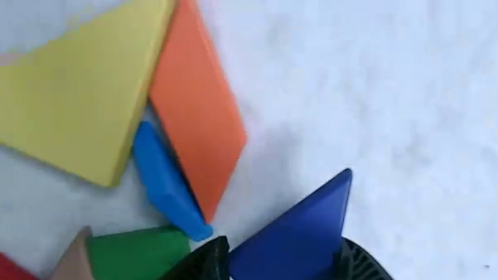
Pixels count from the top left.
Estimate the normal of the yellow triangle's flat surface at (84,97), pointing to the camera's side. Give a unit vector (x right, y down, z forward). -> [-0.05, 0.08, -1.00]
